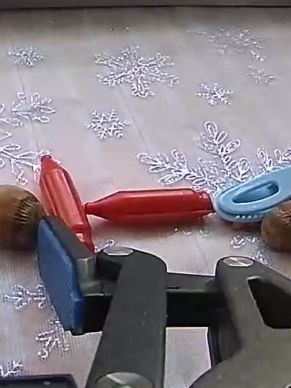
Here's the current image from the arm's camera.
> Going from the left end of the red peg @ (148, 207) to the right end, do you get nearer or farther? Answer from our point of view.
Farther.
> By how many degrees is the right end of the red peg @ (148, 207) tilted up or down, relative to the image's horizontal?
2 deg up.
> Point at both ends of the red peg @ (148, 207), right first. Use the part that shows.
(213, 204) and (84, 209)
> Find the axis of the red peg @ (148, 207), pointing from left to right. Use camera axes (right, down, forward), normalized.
x=0.96, y=-0.02, z=0.28
